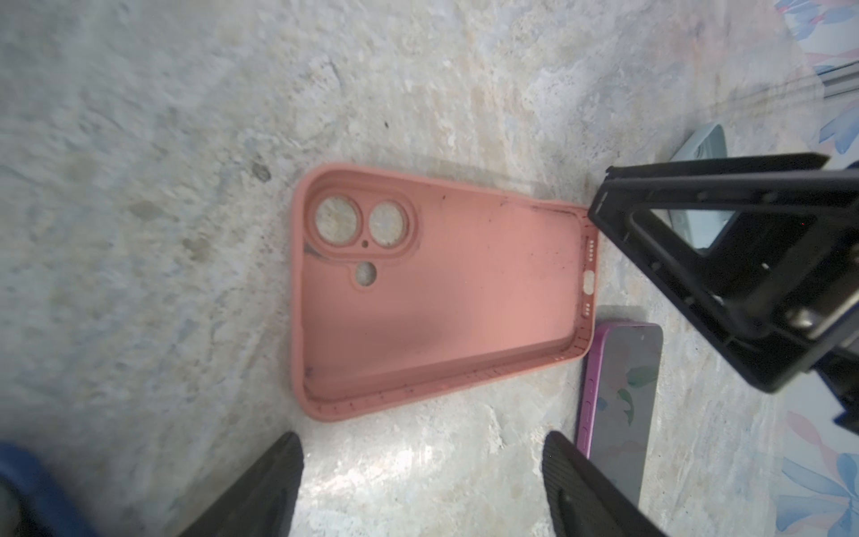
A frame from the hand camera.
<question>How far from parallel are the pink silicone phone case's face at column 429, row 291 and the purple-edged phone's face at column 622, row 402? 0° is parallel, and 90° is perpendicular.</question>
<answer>2°.</answer>
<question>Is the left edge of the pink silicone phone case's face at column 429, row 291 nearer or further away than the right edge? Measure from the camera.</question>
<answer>Nearer.</answer>
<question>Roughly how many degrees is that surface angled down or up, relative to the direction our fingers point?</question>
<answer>Up by 21°.</answer>
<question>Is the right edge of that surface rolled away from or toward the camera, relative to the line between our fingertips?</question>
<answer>Away.</answer>
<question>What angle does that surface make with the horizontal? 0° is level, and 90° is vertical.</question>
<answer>0°.</answer>
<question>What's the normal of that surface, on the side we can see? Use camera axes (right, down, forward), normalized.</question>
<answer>[0.51, 0.06, -0.86]</answer>
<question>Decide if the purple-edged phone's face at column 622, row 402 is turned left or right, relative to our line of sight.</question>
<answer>Right.</answer>
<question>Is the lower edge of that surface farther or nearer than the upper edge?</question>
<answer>Farther.</answer>
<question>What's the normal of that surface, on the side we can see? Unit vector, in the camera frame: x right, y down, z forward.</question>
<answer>[0.51, 0.10, -0.86]</answer>
